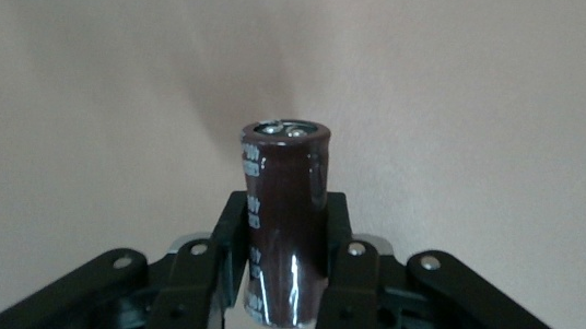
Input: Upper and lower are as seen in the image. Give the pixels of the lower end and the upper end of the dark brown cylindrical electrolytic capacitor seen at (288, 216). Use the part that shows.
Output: (290, 326) and (286, 120)
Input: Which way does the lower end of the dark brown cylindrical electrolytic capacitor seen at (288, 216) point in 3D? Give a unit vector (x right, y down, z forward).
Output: [0.02, 0.94, 0.33]
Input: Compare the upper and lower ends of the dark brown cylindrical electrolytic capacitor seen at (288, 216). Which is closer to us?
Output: upper
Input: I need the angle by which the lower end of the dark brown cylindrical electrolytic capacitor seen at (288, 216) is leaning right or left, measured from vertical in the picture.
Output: 1° right
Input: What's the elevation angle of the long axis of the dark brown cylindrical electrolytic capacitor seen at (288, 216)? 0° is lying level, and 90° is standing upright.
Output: 2°
